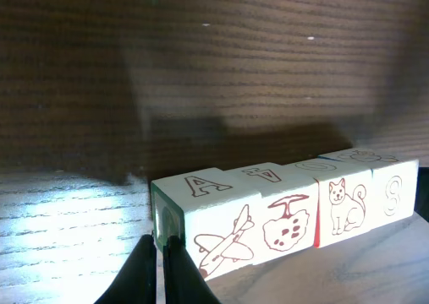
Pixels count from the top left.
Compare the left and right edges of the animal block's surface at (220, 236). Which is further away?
right
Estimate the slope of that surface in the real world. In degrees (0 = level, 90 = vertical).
9°
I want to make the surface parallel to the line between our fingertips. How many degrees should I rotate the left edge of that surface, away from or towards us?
turn it 21° away from us
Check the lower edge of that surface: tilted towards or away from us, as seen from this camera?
away
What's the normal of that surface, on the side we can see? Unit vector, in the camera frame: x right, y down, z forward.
x=0.52, y=0.21, z=-0.83
